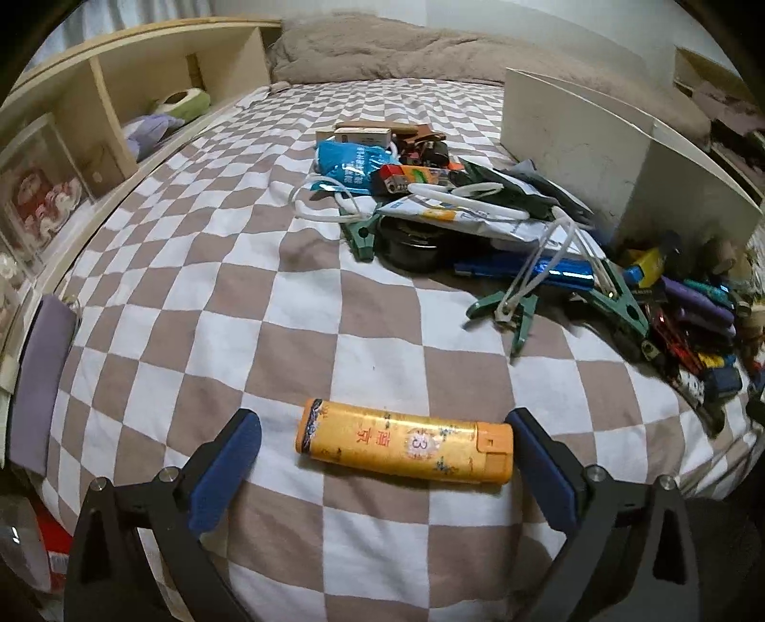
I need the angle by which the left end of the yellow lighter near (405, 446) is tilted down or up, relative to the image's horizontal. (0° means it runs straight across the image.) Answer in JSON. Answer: {"direction": "up", "degrees": 9}
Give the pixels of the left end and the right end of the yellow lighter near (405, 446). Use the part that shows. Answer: (299, 422) and (513, 458)
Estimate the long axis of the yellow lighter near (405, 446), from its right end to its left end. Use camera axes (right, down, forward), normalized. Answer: x=-0.98, y=-0.16, z=0.12
